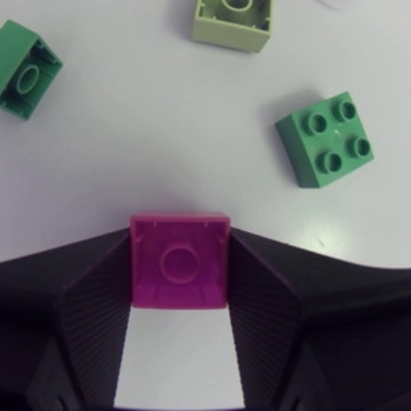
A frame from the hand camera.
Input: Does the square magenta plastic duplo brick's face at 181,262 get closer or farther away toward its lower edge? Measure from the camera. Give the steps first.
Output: Normal (right, down, forward): x=0.04, y=0.12, z=-0.99
Result: Farther away.
